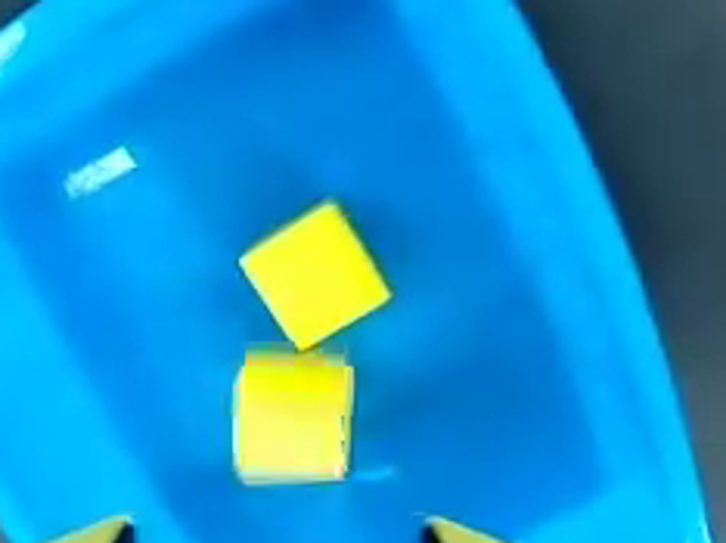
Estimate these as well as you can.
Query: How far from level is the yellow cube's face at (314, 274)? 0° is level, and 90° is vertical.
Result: 3 degrees
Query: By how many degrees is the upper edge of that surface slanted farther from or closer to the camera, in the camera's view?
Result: 9 degrees closer
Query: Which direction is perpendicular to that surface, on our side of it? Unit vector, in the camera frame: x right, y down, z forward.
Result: x=0.09, y=0.16, z=-0.98
